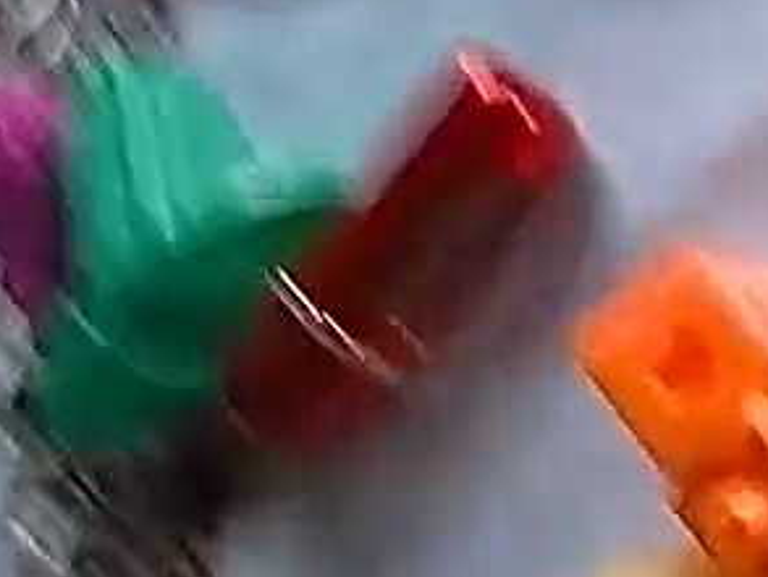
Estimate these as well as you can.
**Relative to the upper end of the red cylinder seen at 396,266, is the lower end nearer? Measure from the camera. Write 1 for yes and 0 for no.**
0

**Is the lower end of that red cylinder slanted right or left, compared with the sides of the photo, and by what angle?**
left by 38 degrees

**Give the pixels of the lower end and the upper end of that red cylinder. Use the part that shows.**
255,448 and 538,85

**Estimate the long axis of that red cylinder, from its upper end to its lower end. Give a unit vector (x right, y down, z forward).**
(-0.60, 0.77, 0.22)

